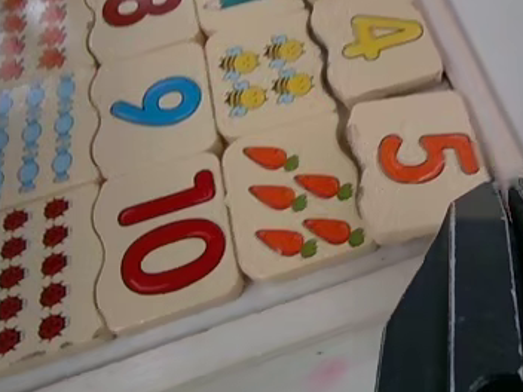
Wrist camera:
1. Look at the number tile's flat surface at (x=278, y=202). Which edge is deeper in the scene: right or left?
Left
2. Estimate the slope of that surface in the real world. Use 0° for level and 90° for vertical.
1°
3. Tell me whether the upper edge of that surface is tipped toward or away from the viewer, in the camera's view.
Away
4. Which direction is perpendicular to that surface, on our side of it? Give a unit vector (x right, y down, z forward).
x=-0.27, y=-0.48, z=-0.84
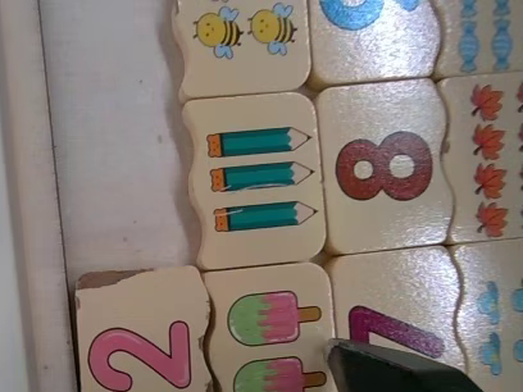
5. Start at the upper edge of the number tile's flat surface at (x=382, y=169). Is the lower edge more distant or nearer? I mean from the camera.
Nearer
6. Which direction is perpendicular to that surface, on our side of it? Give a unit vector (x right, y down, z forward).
x=0.31, y=-0.17, z=-0.94
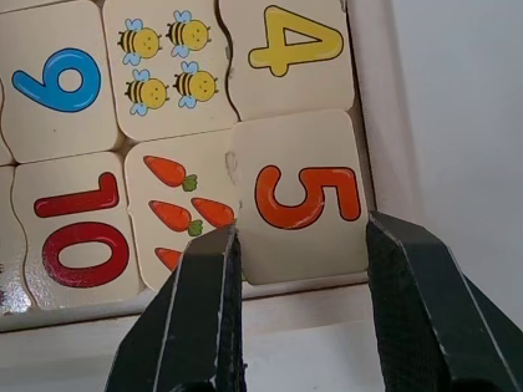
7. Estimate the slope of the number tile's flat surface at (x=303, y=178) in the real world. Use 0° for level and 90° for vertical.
16°
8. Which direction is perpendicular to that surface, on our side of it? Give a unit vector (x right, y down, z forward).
x=-0.11, y=-0.19, z=-0.98
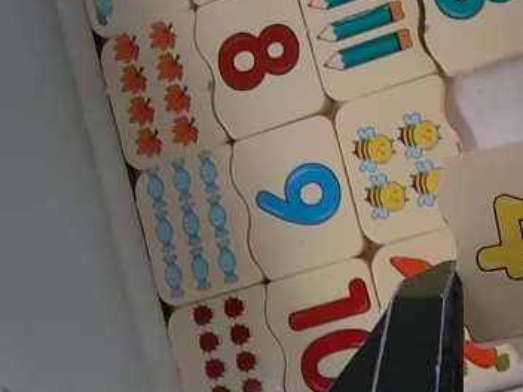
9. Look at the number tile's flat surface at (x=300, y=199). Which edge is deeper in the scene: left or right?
Left
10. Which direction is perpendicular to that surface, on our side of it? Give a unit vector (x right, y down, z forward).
x=-0.47, y=-0.06, z=-0.88
